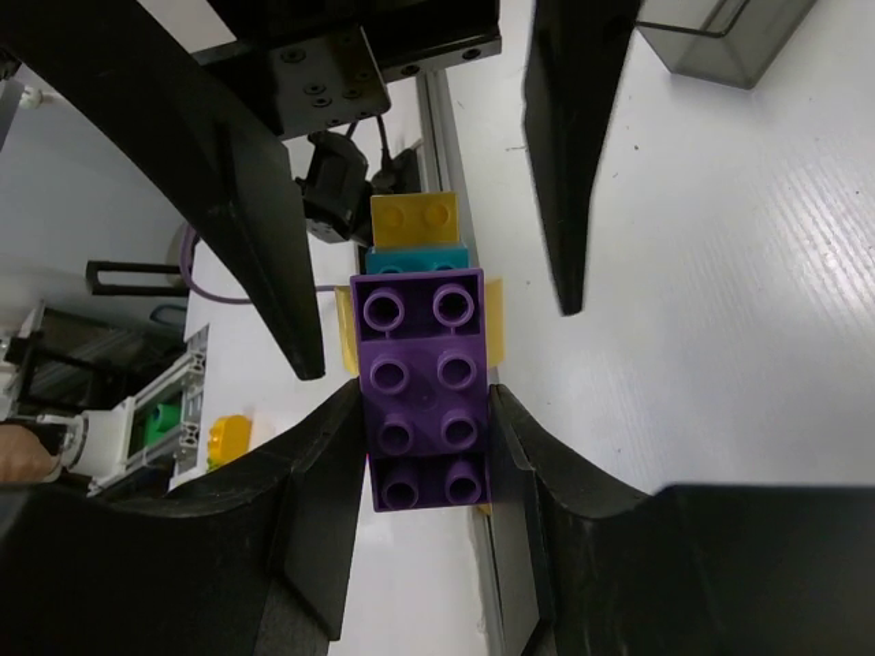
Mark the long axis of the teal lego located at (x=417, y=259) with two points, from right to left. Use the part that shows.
(x=469, y=256) and (x=365, y=262)
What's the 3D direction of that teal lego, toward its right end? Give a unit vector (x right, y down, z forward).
x=0.99, y=-0.08, z=0.14
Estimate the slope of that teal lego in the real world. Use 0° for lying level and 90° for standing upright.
48 degrees.
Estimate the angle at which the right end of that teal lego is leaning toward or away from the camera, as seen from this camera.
Away by 7 degrees.
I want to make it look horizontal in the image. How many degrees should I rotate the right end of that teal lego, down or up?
Turn it down by 4 degrees.
